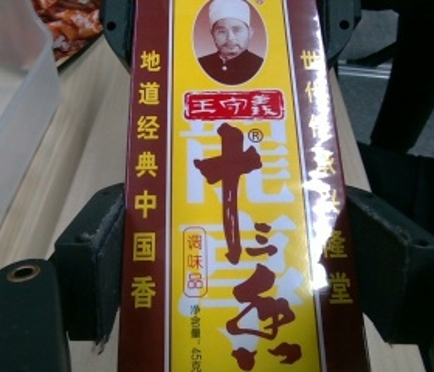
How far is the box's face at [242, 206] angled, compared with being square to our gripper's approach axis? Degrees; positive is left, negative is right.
0
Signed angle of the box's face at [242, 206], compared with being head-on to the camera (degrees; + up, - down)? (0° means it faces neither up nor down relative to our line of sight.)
12
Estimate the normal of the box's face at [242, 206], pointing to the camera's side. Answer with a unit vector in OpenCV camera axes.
x=0.03, y=-0.26, z=-0.97
